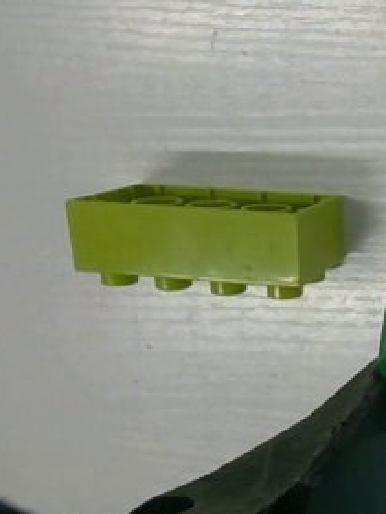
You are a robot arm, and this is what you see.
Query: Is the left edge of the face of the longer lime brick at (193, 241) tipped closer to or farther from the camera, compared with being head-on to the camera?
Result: farther
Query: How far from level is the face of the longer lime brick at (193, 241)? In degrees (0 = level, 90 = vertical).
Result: 0 degrees
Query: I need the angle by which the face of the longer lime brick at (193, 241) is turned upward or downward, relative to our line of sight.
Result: 15 degrees down
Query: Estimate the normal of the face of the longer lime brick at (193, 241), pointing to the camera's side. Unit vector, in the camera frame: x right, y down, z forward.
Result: x=-0.49, y=0.24, z=-0.83
